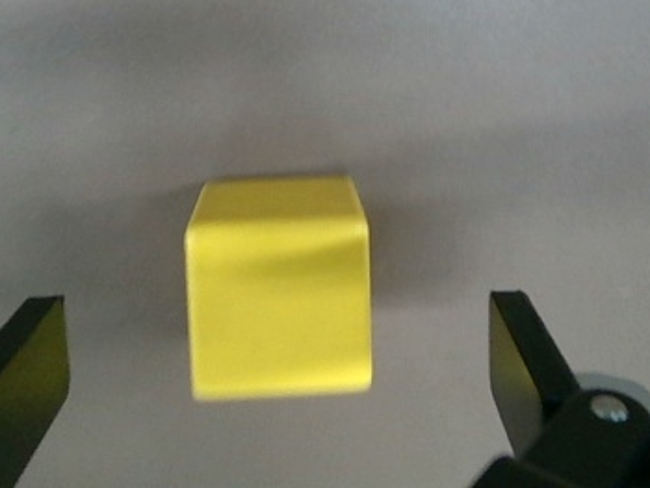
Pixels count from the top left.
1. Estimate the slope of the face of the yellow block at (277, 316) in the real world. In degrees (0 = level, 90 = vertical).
2°
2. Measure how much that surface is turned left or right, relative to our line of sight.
4° left
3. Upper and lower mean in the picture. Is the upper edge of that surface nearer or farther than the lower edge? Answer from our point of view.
Nearer
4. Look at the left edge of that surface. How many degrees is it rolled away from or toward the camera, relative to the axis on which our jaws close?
0°
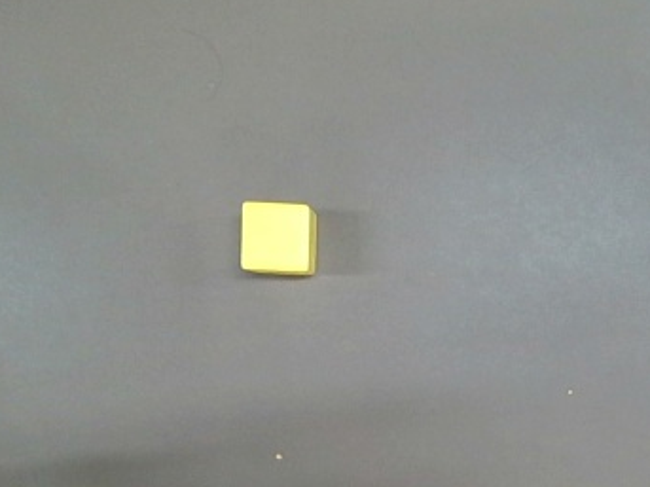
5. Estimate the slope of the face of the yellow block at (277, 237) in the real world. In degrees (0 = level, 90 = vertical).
4°
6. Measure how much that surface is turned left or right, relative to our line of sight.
12° left
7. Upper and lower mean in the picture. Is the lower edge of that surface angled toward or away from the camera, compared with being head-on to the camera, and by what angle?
1° toward
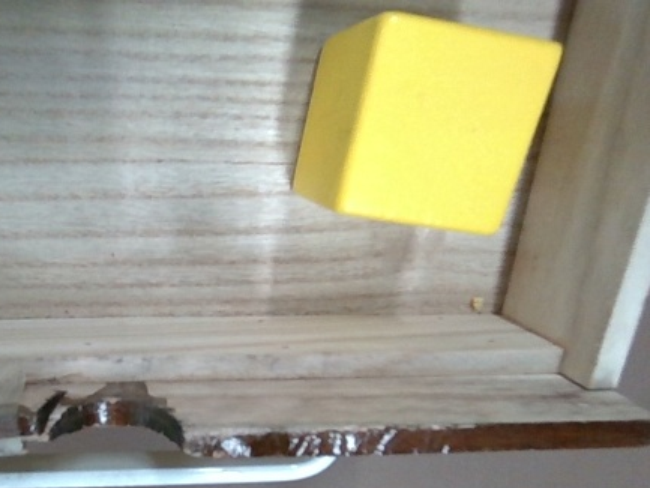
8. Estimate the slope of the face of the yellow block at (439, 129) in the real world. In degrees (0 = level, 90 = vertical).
3°
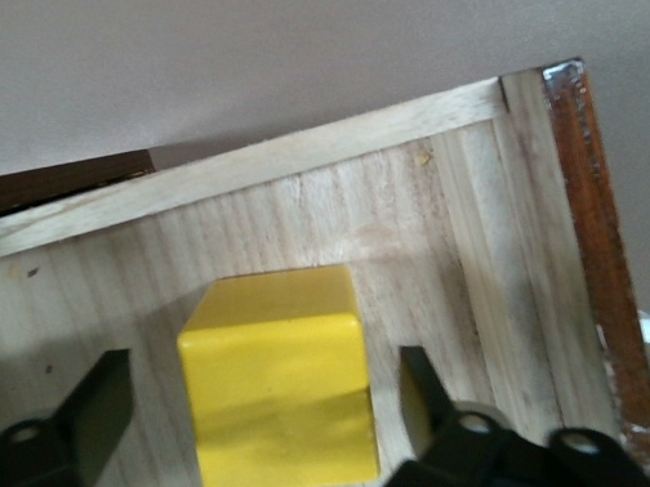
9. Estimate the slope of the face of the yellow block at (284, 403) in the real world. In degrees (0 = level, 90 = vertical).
1°
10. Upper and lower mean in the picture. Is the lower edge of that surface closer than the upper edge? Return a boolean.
False
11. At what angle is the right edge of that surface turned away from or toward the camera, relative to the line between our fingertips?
5° toward
